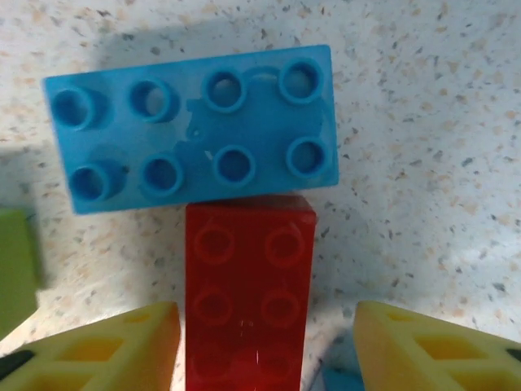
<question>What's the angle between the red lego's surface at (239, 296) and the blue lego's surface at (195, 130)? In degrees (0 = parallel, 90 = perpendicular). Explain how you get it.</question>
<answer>Normal (right, down, forward): x=0.03, y=0.20, z=-0.98
Other normal: x=-0.03, y=0.19, z=-0.98
Result: 3°</answer>
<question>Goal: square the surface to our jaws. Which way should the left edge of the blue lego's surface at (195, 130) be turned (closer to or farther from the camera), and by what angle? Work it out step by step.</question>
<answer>Normal (right, down, forward): x=-0.03, y=0.19, z=-0.98
Line between the fingertips: x=1.00, y=-0.01, z=-0.01
Result: Turn it closer to the camera by 1°</answer>
